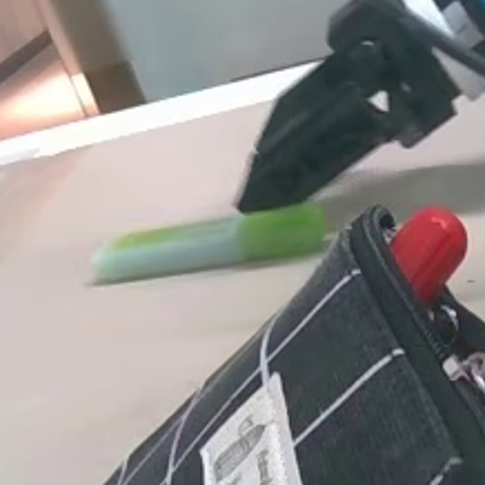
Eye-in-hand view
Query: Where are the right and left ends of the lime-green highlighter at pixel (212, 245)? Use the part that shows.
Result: (327, 227) and (93, 265)
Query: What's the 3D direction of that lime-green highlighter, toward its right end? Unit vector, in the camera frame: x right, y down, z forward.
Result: x=0.85, y=-0.16, z=-0.50
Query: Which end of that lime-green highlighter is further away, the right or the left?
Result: the left end
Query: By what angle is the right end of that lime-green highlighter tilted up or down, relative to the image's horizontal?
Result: 9° up
